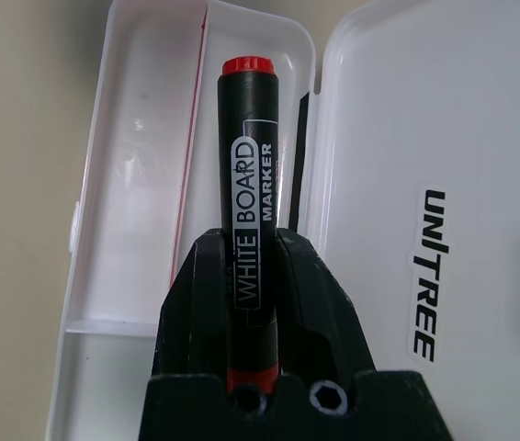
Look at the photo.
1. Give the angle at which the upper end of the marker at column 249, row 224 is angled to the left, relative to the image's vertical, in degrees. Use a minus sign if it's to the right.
1
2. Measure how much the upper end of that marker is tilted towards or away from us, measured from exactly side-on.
towards us by 8°
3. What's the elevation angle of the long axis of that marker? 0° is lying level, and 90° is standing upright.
9°
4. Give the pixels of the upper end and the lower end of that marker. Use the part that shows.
column 245, row 56 and column 252, row 393
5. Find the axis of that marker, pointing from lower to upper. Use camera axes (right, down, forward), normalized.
x=-0.02, y=-1.00, z=-0.10
